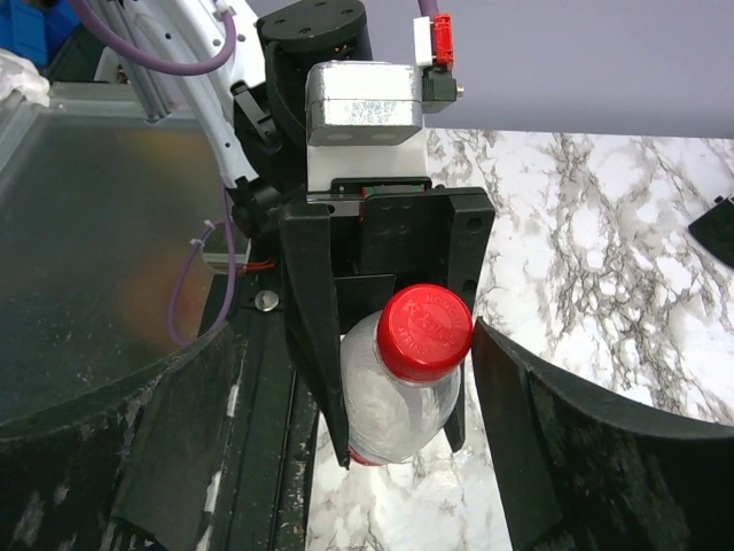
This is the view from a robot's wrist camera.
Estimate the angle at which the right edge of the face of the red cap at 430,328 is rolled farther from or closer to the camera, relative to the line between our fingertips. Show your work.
Normal (right, down, forward): x=0.09, y=-0.42, z=-0.90
Line between the fingertips: x=1.00, y=-0.01, z=-0.01
Result: Farther by 6 degrees.
